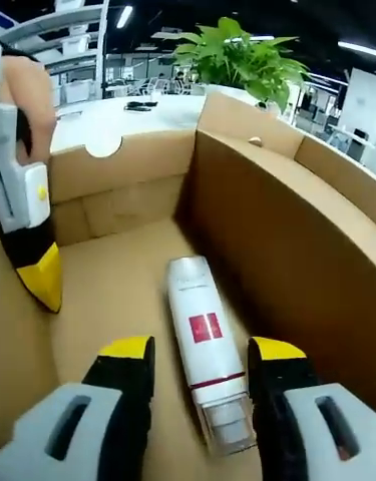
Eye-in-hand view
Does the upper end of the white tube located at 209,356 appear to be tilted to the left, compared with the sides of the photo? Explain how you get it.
Ends: upper 182,257; lower 238,451
Result: Yes.
